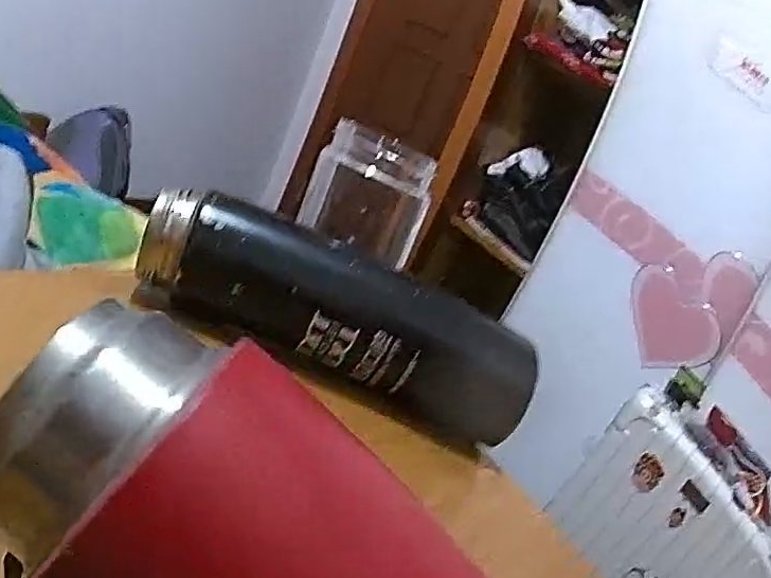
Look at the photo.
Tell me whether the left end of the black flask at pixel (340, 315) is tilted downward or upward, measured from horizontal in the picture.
Up
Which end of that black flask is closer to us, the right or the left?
Left
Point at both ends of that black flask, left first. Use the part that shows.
(146, 230) and (523, 418)
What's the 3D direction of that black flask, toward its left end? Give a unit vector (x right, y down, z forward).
x=-0.88, y=-0.42, z=-0.23
